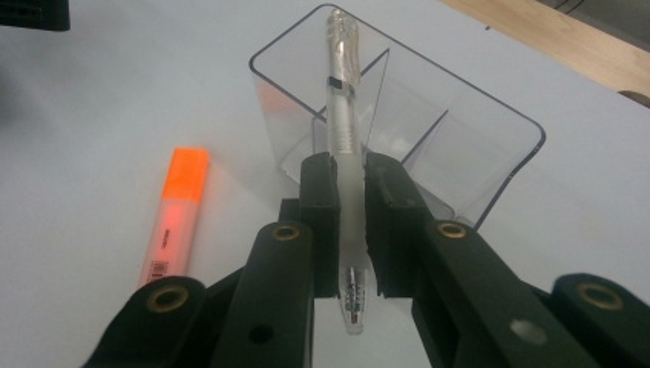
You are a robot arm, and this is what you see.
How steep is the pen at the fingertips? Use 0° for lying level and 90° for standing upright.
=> 0 degrees
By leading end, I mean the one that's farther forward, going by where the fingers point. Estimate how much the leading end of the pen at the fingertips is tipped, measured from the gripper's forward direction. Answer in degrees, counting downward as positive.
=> -47
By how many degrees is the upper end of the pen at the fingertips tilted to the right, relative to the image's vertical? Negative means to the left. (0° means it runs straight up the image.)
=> -3
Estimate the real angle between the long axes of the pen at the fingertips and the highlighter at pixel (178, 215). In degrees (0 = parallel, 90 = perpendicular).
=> 3 degrees
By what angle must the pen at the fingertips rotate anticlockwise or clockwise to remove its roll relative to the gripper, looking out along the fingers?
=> turn it clockwise by 2 degrees
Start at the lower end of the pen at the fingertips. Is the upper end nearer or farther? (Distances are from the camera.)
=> farther
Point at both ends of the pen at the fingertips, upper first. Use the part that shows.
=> (339, 10) and (358, 333)
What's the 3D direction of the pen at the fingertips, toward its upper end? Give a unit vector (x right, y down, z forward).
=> (-0.02, -0.91, 0.42)
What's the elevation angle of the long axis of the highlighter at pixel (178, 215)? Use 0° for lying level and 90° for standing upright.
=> 1 degree
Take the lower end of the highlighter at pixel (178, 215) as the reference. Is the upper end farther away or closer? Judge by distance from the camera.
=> farther away
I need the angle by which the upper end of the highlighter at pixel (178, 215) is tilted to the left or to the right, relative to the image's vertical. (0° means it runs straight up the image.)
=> right by 12 degrees
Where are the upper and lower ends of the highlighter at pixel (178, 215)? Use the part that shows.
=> (192, 146) and (163, 288)
